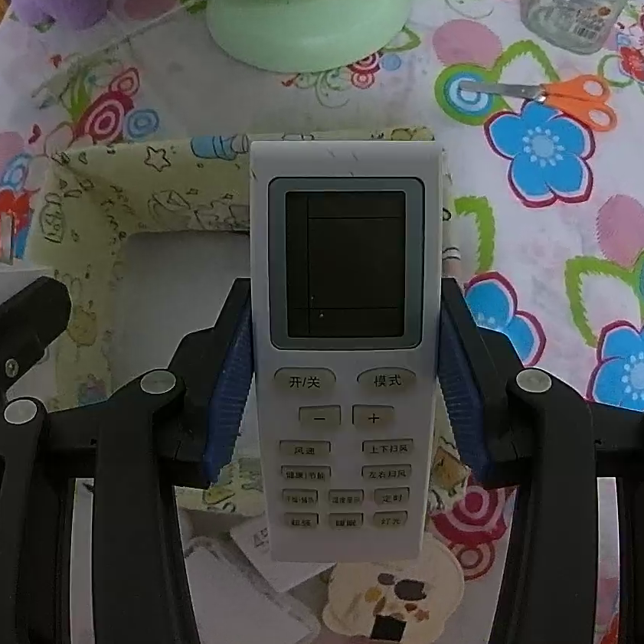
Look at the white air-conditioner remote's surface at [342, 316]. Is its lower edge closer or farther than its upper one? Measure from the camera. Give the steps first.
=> Normal (right, down, forward): x=-0.03, y=0.28, z=-0.96
Result: Farther.
